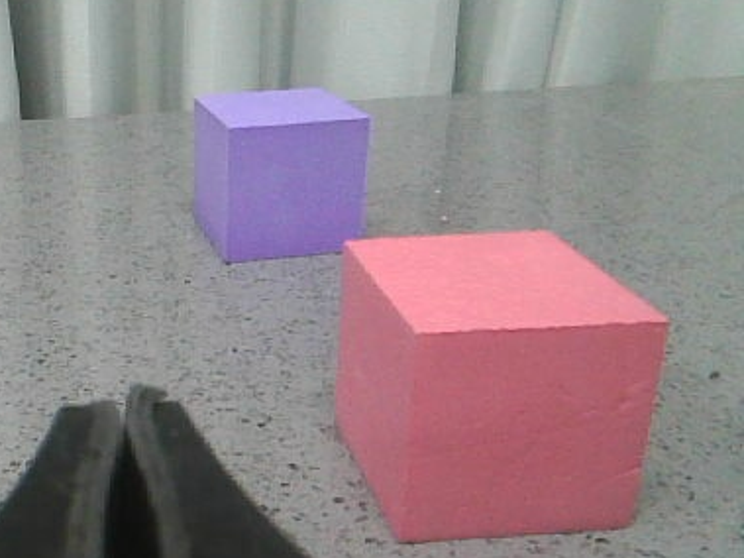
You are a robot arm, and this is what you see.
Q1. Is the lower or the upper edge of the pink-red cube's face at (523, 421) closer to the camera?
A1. Upper.

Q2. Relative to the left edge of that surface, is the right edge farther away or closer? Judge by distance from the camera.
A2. Farther away.

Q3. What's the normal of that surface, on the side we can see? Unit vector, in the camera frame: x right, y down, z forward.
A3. (0.27, 0.40, -0.87)

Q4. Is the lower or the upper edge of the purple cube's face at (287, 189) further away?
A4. Lower.

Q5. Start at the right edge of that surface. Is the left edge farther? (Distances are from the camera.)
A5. No.

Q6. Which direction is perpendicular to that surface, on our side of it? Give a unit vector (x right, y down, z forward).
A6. (0.38, 0.40, -0.83)

